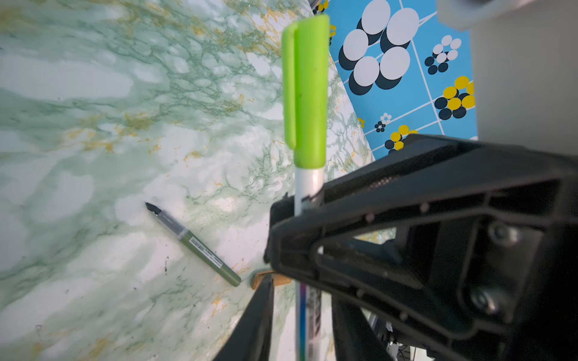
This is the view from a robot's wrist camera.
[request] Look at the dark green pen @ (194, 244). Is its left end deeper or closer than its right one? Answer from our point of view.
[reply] closer
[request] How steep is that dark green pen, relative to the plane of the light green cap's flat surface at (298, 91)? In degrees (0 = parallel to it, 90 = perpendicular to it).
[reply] 14°
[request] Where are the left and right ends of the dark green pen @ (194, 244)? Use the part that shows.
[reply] (146, 201) and (239, 284)
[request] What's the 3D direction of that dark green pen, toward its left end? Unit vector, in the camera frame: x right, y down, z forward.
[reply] (-0.64, -0.72, -0.28)
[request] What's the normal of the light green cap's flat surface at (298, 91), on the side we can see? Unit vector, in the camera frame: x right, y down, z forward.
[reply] (-0.33, 0.30, -0.89)
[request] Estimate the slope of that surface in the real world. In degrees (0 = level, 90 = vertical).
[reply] 70°
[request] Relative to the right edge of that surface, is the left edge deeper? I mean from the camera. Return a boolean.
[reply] true
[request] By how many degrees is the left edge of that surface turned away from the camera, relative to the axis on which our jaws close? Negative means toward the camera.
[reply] 17
